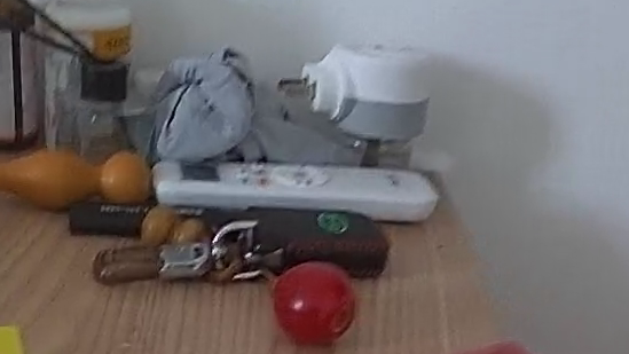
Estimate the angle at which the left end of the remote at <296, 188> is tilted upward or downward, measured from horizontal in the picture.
up by 3°
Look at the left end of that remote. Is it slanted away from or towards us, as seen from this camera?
towards
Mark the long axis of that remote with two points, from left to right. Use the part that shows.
<153, 181> and <438, 196>
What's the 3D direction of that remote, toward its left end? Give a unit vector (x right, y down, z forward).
(-0.96, -0.05, -0.27)
